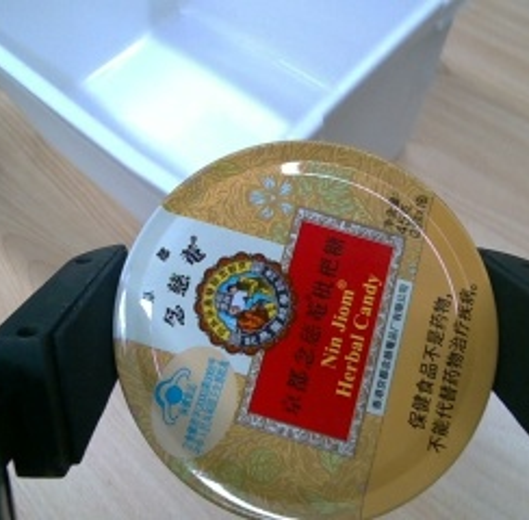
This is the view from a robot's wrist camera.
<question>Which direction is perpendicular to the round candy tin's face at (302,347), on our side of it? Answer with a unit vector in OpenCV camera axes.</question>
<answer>x=0.02, y=-0.16, z=-0.99</answer>
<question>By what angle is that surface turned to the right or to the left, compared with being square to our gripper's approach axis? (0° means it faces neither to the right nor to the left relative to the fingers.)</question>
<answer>0 degrees.</answer>
